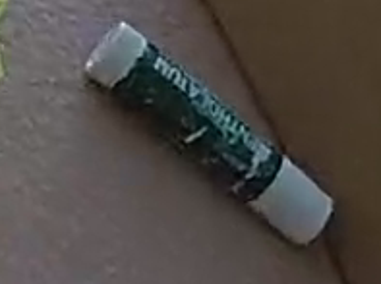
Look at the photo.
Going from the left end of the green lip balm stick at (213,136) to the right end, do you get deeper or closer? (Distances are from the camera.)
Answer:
Deeper.
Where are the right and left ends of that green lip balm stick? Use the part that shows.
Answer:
(323,234) and (98,42)
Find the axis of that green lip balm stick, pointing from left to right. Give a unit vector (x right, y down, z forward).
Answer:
[0.75, 0.61, 0.27]
